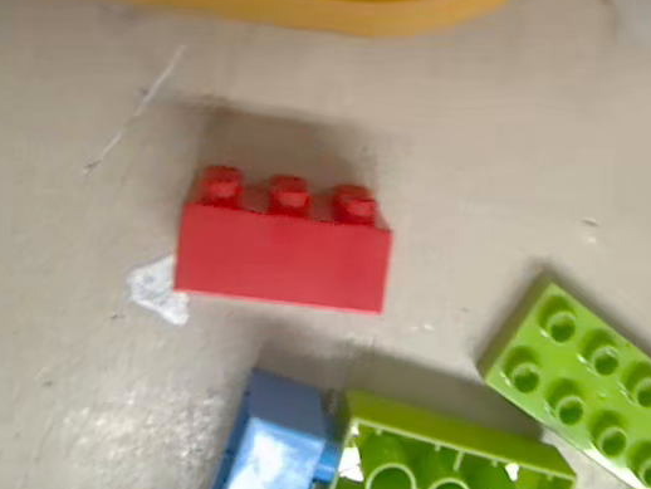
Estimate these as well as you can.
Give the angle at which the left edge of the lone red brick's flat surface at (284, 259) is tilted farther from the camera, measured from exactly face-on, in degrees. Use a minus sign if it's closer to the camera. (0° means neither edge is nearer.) -1
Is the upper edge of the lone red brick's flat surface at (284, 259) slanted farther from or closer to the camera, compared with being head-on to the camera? Closer.
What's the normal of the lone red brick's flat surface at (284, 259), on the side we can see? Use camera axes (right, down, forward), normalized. (0.06, 0.22, -0.97)
